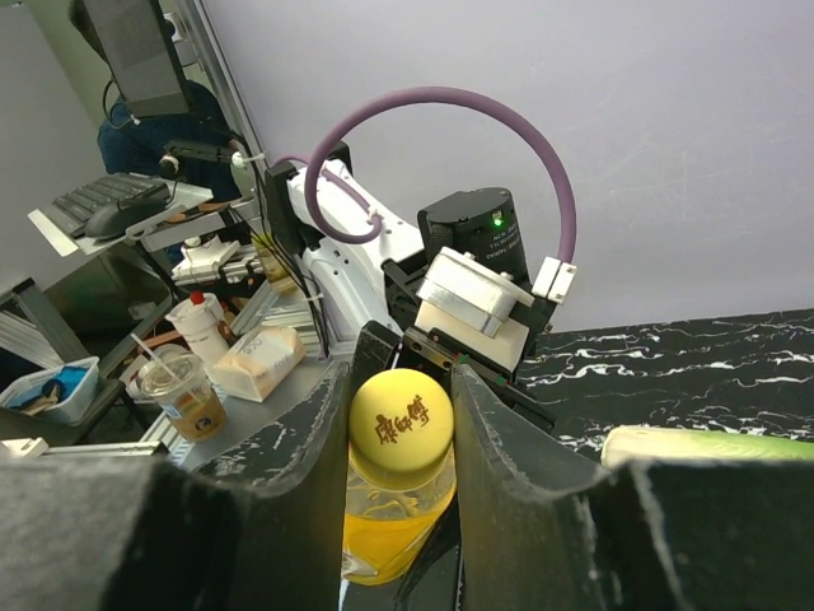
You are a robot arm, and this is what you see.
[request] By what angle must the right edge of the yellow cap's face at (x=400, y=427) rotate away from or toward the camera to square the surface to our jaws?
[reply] Turn it 4 deg toward the camera
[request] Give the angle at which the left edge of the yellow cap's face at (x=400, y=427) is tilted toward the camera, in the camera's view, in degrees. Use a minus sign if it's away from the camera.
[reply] 2
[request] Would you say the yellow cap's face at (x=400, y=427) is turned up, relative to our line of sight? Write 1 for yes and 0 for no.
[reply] 1
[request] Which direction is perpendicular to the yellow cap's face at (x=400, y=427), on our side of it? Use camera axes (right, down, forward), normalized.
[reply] (0.05, -0.44, -0.89)
